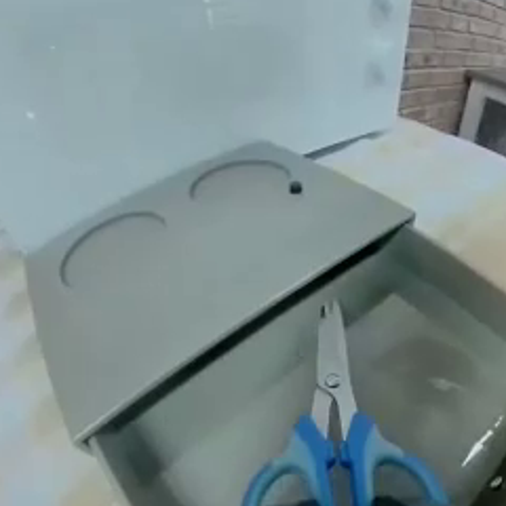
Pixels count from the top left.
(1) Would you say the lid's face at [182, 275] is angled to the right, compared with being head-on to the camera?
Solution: Nope
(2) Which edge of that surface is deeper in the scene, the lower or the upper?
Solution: Upper
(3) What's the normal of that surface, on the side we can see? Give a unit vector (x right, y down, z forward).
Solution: [-0.18, -0.76, -0.62]
